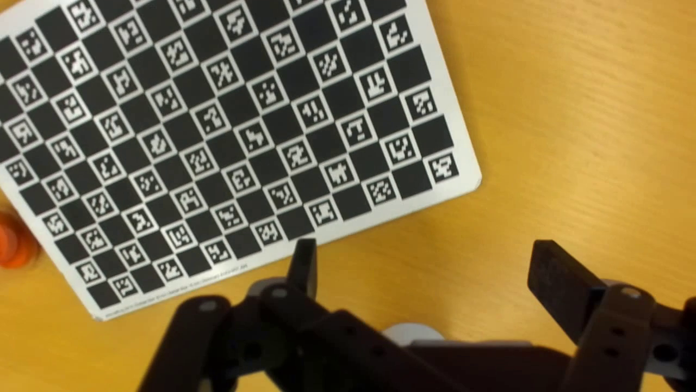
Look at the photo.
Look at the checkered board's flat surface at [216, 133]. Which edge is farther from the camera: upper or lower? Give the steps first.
Normal (right, down, forward): (-0.10, 0.33, -0.94)
Result: The lower edge.
